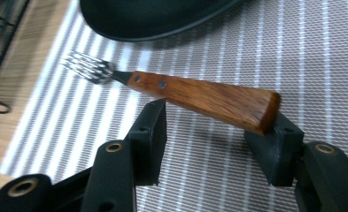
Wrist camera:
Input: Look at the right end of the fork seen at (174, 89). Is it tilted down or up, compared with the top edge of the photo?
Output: Down.
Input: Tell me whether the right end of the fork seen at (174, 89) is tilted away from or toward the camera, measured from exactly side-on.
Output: Toward the camera.
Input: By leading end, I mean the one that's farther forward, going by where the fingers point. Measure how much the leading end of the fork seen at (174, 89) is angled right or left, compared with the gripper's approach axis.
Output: 47° left.
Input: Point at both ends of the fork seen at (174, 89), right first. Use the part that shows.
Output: (276, 116) and (64, 60)
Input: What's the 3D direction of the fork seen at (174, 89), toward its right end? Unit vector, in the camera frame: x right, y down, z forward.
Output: (0.69, 0.24, -0.69)
